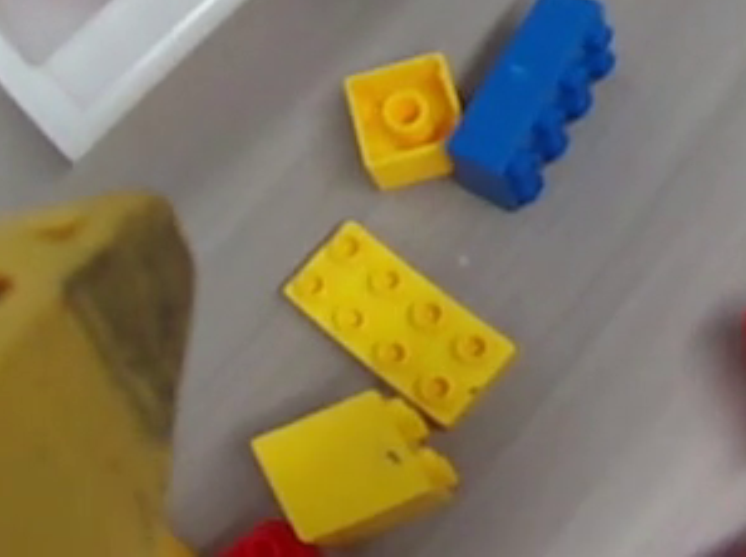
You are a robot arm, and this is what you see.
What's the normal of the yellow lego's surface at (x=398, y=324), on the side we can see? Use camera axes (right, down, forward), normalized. (-0.22, -0.31, -0.92)
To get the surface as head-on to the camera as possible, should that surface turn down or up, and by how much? Turn it down by 16 degrees
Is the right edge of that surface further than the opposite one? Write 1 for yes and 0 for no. 0
